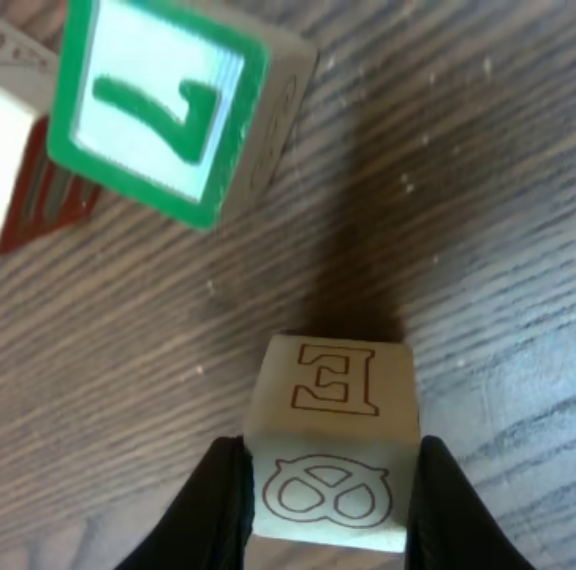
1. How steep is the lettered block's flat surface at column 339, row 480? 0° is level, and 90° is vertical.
6°
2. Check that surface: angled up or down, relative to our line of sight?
Down
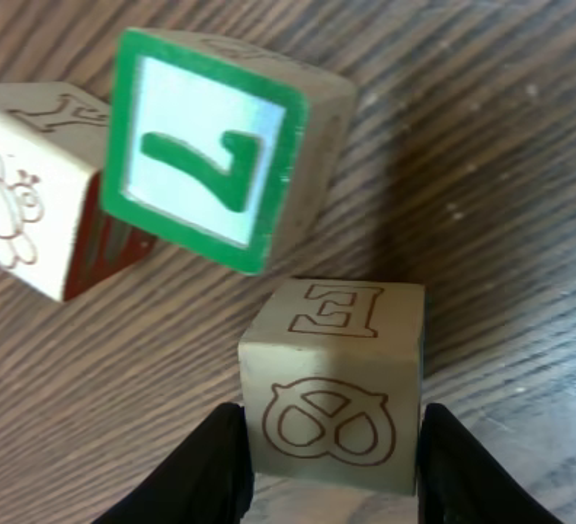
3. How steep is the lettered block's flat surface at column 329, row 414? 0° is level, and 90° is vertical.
5°
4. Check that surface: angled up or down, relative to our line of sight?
Down
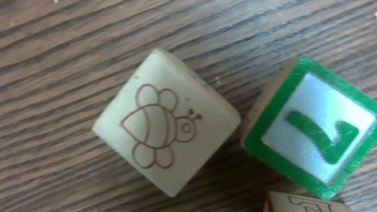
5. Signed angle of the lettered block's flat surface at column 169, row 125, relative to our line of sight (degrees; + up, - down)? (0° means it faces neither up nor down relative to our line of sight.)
-8
